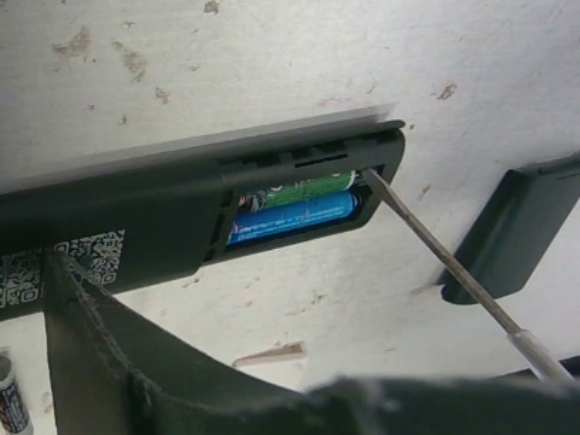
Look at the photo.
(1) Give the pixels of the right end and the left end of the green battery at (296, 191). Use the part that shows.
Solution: (357, 178) and (240, 204)
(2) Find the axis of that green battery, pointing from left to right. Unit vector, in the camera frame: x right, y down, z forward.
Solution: (0.76, -0.21, 0.61)
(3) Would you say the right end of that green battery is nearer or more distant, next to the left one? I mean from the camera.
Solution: more distant
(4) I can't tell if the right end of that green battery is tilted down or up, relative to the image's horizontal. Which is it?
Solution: up
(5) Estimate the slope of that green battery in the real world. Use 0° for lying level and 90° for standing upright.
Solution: 0 deg
